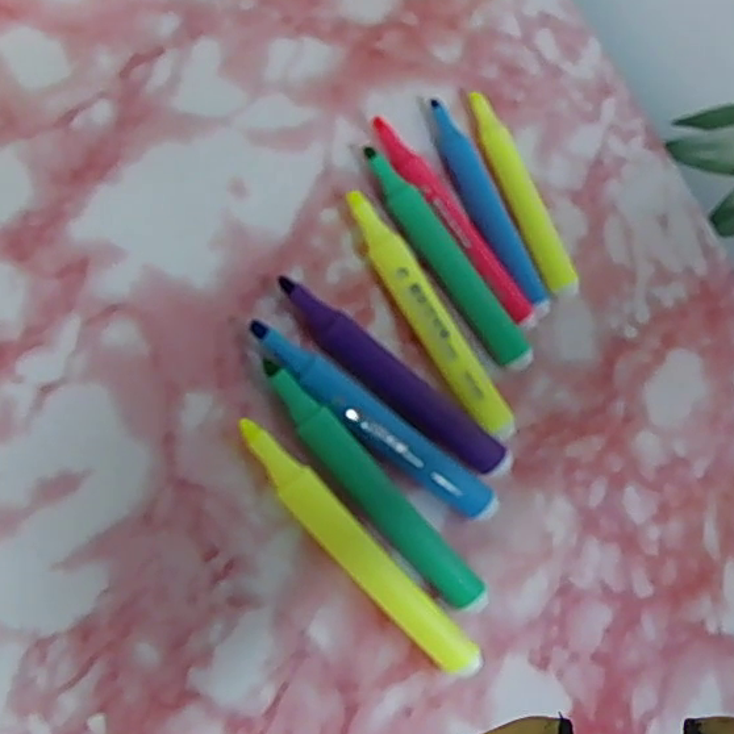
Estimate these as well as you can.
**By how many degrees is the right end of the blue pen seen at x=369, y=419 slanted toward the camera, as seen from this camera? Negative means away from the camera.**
-21

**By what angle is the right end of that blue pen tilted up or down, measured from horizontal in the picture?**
down by 39 degrees

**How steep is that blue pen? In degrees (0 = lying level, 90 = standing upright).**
1 degree

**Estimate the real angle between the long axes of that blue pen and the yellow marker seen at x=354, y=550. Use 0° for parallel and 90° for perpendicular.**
16 degrees

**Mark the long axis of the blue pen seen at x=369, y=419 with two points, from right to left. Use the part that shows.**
x=492, y=513 and x=251, y=321

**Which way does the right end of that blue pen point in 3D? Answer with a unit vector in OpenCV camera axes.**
(0.74, 0.60, 0.31)

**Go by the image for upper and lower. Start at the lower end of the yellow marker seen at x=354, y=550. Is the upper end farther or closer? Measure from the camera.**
closer

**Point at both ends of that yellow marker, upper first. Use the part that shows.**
x=240, y=421 and x=474, y=673

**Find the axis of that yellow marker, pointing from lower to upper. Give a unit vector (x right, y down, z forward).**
(-0.64, -0.76, -0.12)

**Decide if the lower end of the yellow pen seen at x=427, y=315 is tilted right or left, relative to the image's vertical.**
right

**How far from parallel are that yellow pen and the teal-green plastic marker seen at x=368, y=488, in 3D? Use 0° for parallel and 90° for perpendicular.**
10 degrees

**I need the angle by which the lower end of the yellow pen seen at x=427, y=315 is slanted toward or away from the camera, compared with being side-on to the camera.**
0 degrees

